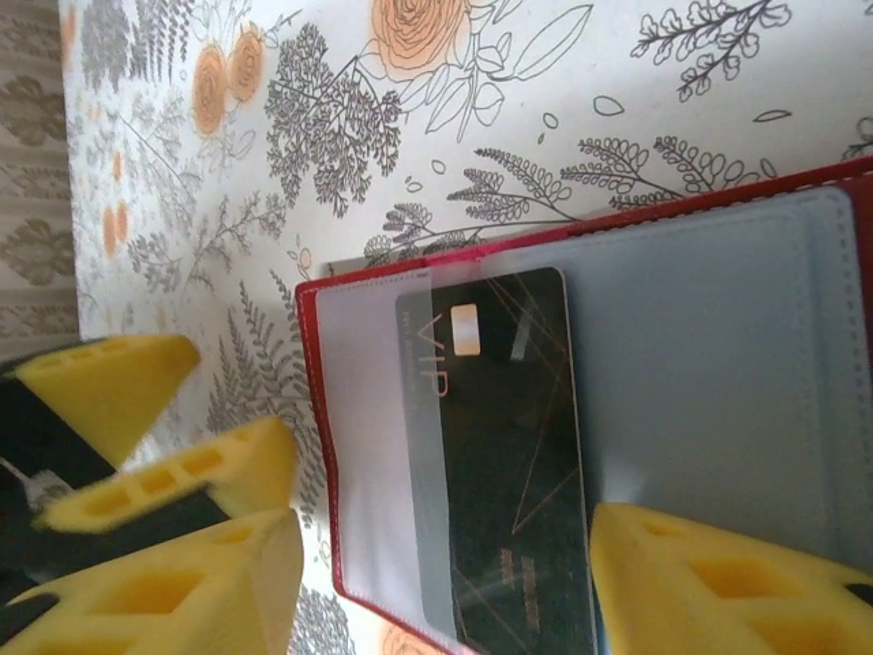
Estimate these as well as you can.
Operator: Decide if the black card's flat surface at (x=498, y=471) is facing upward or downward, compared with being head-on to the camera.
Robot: Down
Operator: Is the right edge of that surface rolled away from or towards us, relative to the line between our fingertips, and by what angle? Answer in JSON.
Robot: {"direction": "towards", "degrees": 49}
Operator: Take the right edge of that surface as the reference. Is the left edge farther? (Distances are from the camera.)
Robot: Yes
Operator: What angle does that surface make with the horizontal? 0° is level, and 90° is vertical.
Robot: 2 degrees
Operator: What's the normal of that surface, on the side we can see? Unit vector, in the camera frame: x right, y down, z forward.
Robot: [-0.76, 0.07, -0.65]
